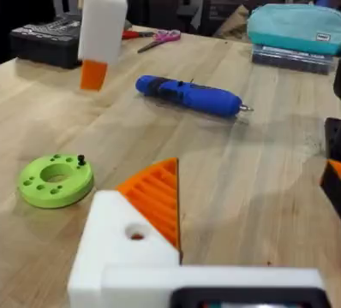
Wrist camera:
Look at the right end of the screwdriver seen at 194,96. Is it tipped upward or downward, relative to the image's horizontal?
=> downward
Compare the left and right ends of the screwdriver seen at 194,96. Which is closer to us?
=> the right end
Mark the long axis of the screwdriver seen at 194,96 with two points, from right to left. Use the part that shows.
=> 252,112 and 136,81
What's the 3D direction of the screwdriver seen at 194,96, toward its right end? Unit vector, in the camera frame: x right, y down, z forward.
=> (0.88, 0.30, -0.37)
